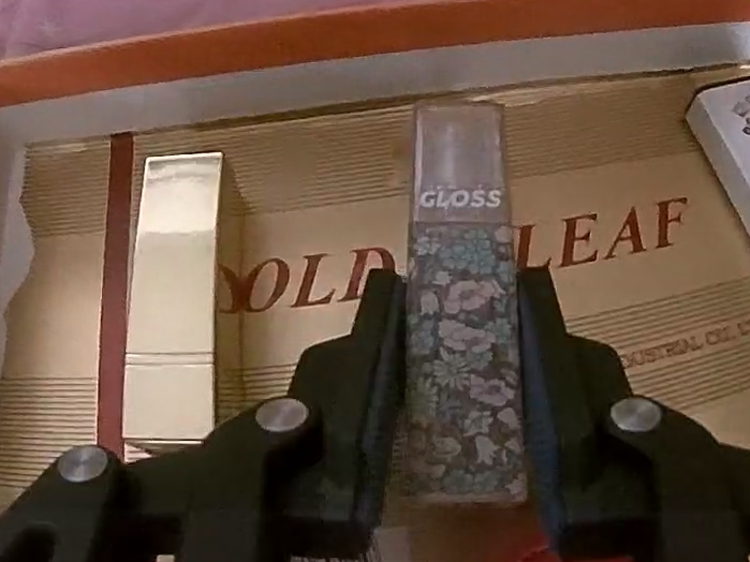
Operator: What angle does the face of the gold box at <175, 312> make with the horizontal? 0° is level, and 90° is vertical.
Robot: 3°
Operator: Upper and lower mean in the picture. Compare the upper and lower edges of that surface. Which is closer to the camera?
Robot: The lower edge
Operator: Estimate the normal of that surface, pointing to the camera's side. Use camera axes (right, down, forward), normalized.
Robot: x=-0.05, y=-0.39, z=-0.92
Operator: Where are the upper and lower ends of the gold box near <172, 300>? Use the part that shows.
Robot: <186, 147> and <170, 452>
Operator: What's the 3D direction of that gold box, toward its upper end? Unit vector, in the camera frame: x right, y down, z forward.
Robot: x=-0.08, y=-0.92, z=0.39
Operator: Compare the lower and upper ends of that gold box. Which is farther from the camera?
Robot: The upper end
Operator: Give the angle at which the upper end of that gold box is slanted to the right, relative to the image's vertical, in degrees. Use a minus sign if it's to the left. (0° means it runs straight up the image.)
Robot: 3
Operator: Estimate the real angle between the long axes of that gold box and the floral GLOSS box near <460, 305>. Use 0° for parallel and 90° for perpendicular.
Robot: 7°
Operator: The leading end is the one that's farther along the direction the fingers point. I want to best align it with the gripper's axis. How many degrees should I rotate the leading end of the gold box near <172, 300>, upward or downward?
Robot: Turn it 38° downward
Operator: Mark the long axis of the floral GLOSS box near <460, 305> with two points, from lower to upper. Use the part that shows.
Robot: <466, 505> and <454, 102>
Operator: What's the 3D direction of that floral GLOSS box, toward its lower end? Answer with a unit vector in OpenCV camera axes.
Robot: x=-0.04, y=0.91, z=-0.41
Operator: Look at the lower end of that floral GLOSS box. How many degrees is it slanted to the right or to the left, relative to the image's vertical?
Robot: 2° to the right
